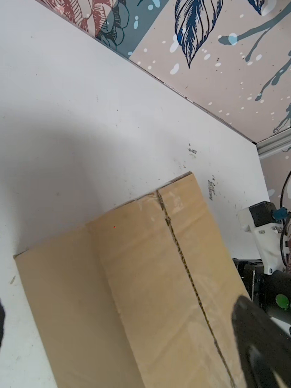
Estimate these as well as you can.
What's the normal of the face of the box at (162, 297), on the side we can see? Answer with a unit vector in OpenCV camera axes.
[0.65, -0.28, -0.70]
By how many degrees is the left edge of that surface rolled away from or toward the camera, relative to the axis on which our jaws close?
toward the camera by 34 degrees
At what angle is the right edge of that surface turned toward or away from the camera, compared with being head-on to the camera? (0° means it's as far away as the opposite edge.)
away from the camera by 44 degrees
